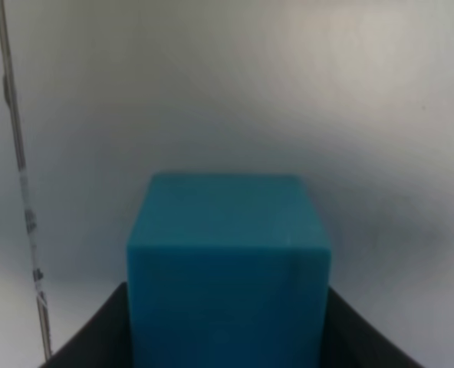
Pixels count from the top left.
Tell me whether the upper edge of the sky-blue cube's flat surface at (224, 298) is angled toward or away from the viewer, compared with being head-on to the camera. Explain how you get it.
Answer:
Normal (right, down, forward): (0.05, 0.28, -0.96)
Result: Toward
